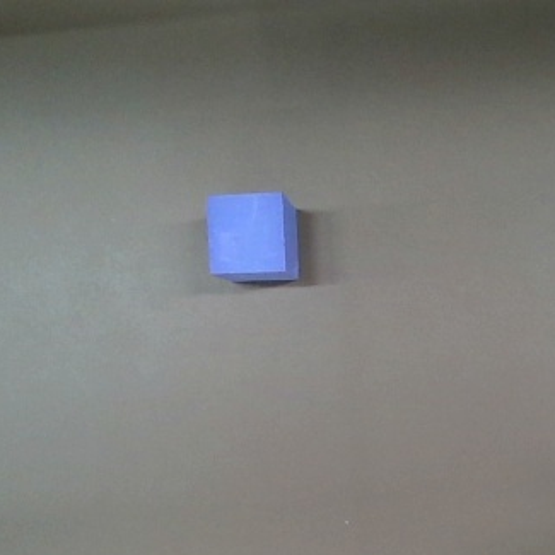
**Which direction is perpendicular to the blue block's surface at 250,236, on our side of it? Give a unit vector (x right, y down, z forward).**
[-0.20, -0.04, -0.98]

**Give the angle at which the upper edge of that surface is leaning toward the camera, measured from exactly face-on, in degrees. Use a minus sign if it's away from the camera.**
-6

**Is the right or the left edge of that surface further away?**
left

